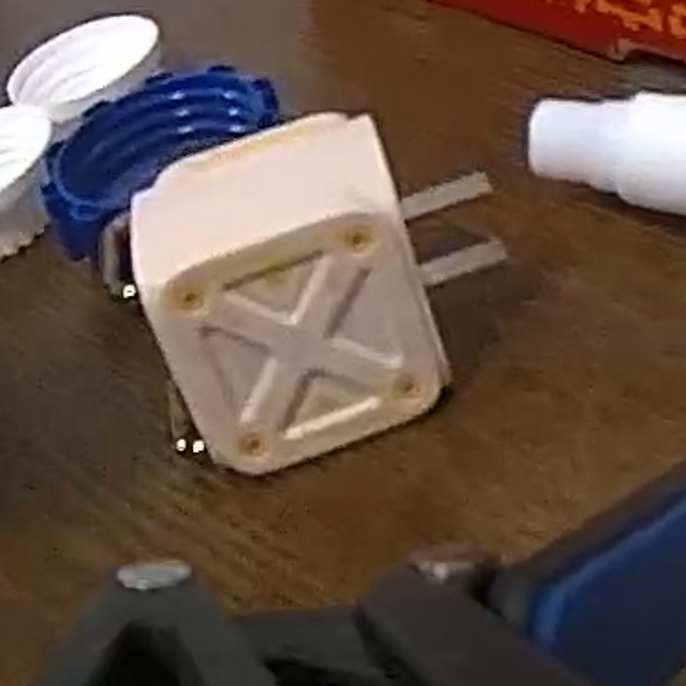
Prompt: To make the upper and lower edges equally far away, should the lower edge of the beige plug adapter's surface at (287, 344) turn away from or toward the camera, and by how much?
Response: turn it 33° toward the camera

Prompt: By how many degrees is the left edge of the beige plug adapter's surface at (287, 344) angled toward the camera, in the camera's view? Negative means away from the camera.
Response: 7

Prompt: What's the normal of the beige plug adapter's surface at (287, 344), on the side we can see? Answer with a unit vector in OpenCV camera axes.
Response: [0.14, 0.54, -0.83]

